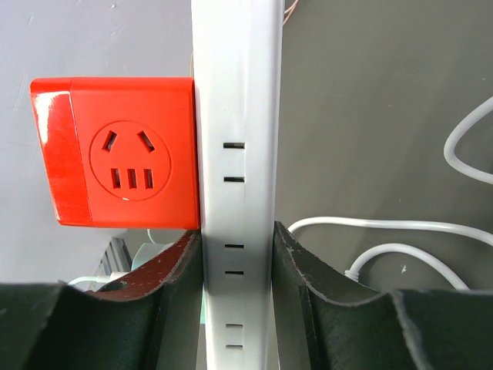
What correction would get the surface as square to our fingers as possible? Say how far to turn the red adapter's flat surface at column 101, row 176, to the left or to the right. turn it right by 3°
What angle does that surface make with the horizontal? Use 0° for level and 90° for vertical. 58°
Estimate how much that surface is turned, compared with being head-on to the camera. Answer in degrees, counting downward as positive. 18
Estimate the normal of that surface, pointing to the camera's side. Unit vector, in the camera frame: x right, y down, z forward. [-0.03, 0.30, -0.95]
